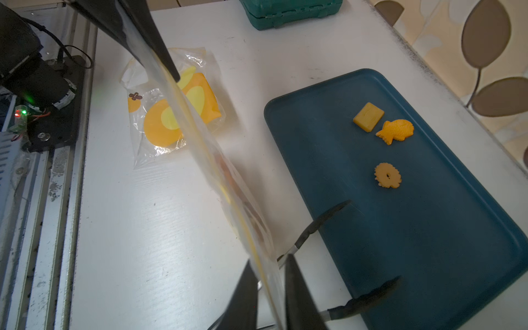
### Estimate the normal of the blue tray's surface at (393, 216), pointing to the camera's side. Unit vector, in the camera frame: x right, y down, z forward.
x=0.01, y=-0.41, z=-0.91

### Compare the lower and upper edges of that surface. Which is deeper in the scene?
Upper.

